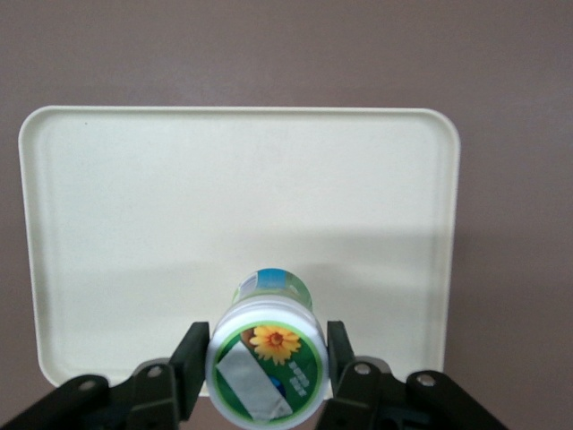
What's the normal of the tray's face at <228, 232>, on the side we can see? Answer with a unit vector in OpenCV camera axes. x=-0.04, y=0.12, z=-0.99
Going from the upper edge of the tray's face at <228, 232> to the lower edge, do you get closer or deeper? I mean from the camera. Deeper.
